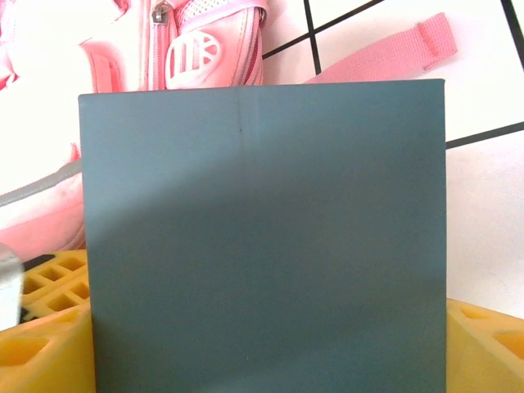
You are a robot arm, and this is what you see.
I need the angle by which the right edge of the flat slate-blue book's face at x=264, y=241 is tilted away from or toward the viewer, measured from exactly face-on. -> 0 deg.
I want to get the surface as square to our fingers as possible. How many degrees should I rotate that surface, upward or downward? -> Turn it downward by 25 deg.
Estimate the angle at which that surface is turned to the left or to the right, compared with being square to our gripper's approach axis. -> To the right by 1 deg.
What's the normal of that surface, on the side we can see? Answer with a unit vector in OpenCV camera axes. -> [0.00, 0.01, -1.00]
